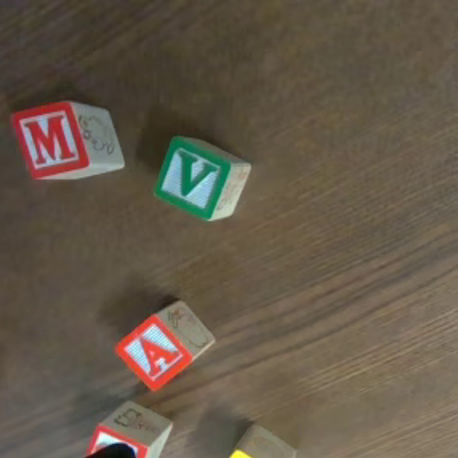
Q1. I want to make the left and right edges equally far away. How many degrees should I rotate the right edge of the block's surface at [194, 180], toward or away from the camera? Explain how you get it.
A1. Normal (right, down, forward): (-0.34, 0.10, -0.93)
Result: turn it 23 deg away from the camera

